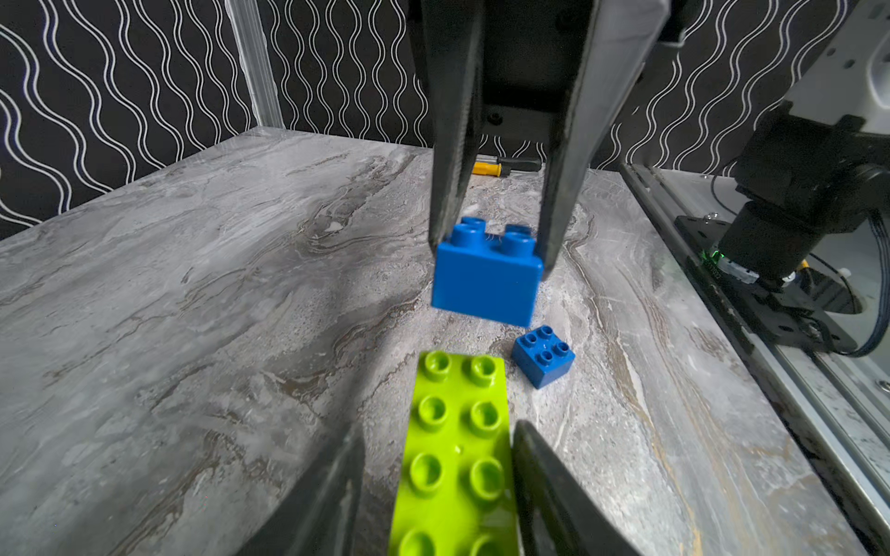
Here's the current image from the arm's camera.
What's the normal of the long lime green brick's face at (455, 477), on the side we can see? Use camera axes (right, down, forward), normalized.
x=0.02, y=-0.69, z=-0.73
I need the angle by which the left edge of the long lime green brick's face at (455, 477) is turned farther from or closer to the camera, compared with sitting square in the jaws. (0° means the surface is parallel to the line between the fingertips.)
0 degrees
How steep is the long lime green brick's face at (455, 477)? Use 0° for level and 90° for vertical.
8 degrees
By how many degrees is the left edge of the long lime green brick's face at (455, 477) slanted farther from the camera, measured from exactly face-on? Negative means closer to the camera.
-3
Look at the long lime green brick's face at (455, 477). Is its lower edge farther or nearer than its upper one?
Nearer
